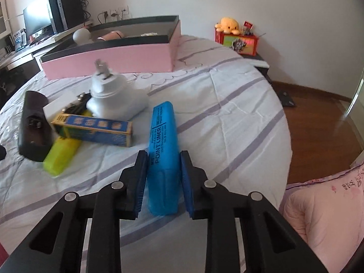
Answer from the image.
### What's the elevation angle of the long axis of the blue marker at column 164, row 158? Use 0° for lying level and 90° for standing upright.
2 degrees

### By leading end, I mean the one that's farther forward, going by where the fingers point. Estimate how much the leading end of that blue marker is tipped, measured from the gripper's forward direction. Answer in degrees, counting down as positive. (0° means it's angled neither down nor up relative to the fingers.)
-30

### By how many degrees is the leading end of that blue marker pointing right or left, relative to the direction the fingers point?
0 degrees

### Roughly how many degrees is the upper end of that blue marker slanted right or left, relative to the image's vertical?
0 degrees

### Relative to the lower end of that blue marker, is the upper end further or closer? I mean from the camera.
further

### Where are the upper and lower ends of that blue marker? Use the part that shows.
column 164, row 101 and column 164, row 215

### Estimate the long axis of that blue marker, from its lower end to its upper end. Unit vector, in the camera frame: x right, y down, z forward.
x=-0.08, y=-0.78, z=0.61

